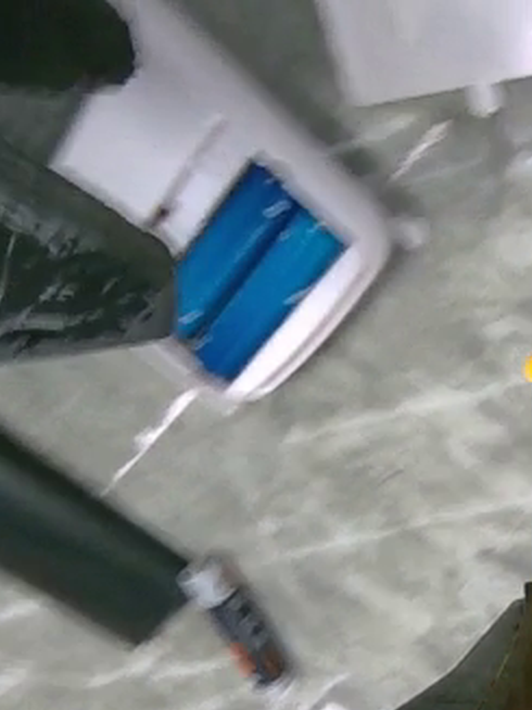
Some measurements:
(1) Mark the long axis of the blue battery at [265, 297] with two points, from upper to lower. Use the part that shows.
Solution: [324, 224] and [207, 370]
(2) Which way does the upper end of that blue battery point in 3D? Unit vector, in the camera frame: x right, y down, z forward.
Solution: [0.51, -0.64, -0.57]
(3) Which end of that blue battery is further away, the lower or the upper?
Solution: the lower end
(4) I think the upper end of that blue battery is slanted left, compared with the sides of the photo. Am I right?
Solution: no
